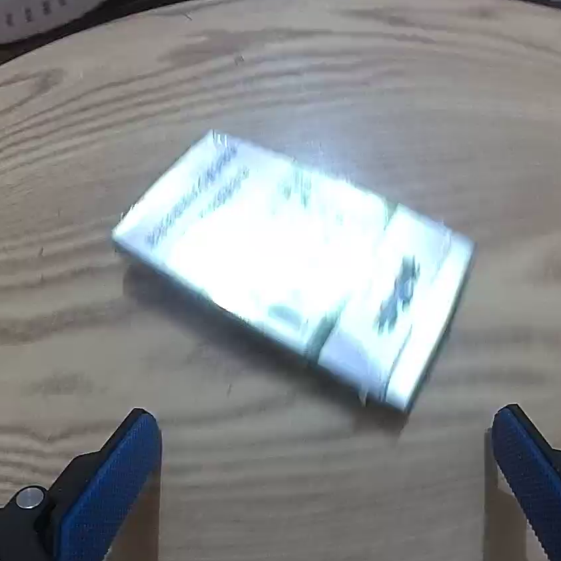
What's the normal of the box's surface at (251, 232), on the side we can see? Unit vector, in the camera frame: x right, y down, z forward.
[-0.06, -0.44, -0.90]
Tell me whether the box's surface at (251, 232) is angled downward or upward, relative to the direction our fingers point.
Upward
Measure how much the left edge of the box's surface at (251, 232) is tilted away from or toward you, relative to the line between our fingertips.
1 degree toward me
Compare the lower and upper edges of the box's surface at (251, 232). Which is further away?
The upper edge
